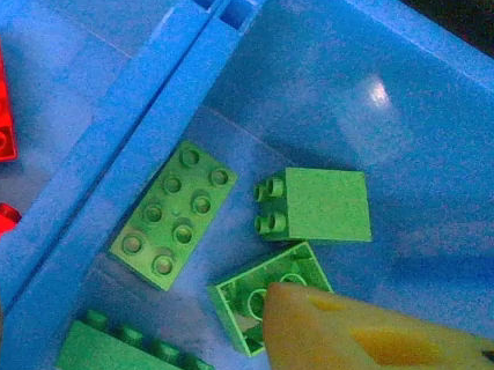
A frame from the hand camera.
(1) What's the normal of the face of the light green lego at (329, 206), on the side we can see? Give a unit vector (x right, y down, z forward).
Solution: (0.32, -0.17, -0.93)
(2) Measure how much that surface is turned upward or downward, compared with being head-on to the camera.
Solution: 9 deg up
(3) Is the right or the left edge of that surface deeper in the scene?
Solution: Right
